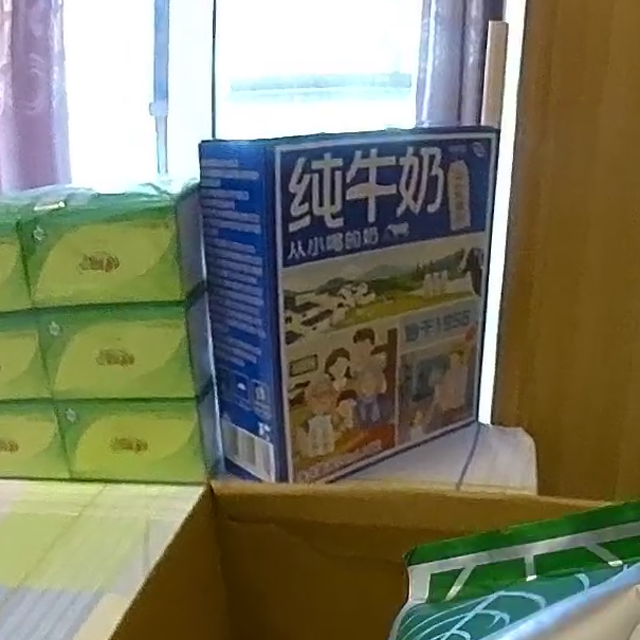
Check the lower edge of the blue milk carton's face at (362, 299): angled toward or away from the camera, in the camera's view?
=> Away
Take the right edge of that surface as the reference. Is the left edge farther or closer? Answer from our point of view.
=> Closer
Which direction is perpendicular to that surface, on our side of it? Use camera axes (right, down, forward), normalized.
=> [0.61, 0.22, -0.76]
